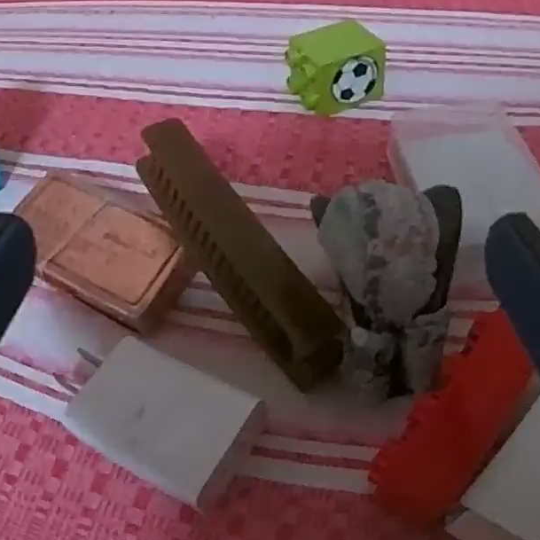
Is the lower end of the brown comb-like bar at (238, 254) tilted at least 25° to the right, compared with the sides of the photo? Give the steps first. Ends: lower (336, 376); upper (145, 127)
Result: Yes.
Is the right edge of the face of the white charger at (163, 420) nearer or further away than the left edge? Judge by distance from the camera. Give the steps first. Normal (right, down, forward): [-0.09, -0.57, -0.81]
Result: Nearer.
